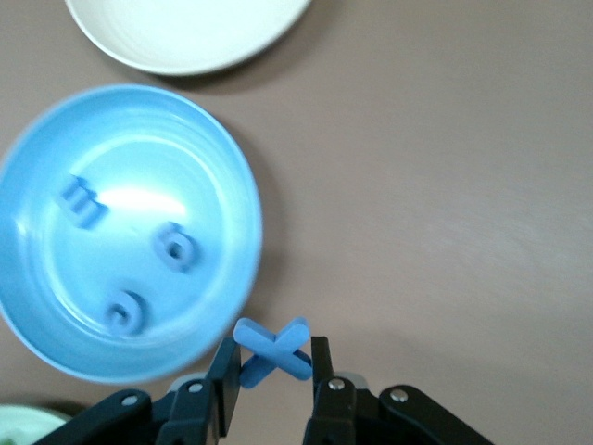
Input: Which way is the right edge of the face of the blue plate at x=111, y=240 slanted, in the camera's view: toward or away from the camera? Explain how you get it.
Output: Normal (right, down, forward): [-0.13, -0.07, -0.99]
Result: Toward the camera
